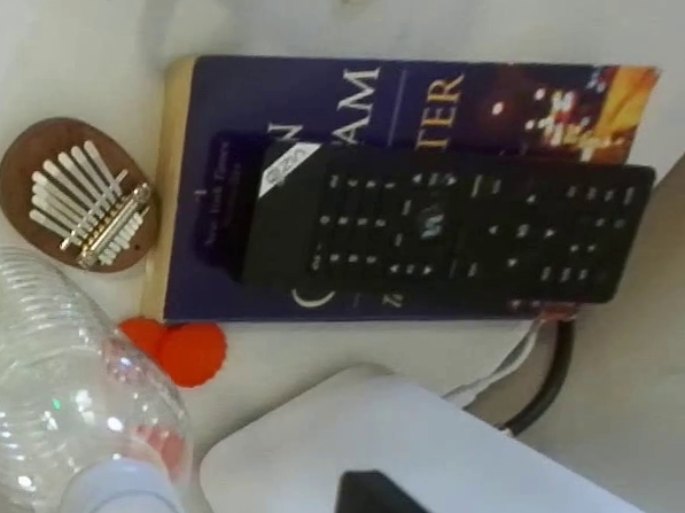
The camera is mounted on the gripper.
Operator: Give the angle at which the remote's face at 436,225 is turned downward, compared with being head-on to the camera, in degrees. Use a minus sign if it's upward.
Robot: 13
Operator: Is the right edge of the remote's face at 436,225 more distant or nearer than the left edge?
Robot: more distant
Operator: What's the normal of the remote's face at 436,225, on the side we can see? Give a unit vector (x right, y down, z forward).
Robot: [0.51, 0.20, -0.84]
